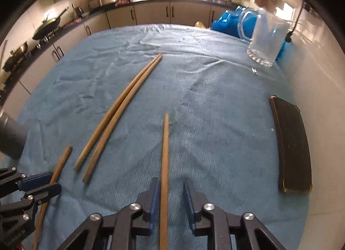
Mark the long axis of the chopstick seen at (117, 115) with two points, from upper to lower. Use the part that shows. (162, 54) and (84, 182)
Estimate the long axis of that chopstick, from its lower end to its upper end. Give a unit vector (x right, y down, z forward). [0.33, -0.81, 0.49]
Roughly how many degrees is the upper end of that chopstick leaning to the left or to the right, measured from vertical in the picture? 31 degrees to the right
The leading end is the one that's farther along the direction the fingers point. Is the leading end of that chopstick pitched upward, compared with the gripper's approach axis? yes
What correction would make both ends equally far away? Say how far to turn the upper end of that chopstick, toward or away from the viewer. turn it 31 degrees toward the viewer
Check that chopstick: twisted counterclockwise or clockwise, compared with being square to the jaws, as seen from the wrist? clockwise
